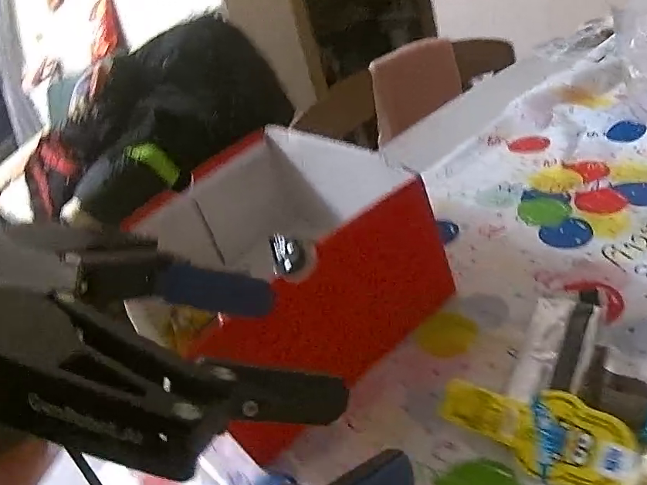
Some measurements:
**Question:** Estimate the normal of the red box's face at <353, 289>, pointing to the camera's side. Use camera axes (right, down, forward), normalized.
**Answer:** x=0.49, y=0.24, z=-0.84

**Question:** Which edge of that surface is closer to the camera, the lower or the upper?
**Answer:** Upper.

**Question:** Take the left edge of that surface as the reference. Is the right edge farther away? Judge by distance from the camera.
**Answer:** Yes.

